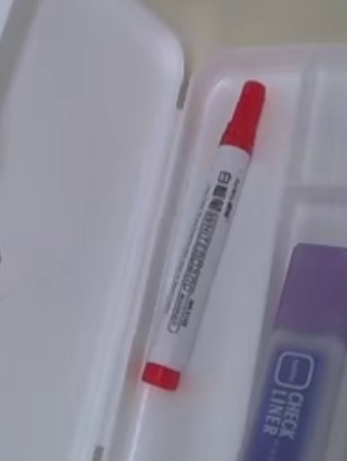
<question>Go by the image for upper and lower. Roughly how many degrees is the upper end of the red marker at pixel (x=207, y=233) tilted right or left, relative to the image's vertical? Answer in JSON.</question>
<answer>{"direction": "right", "degrees": 18}</answer>
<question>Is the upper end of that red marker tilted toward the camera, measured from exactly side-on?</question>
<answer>No.</answer>
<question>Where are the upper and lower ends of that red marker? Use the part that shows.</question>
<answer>(x=257, y=82) and (x=156, y=386)</answer>
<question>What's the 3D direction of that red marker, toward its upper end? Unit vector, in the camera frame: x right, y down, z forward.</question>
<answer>[0.32, -0.93, 0.17]</answer>
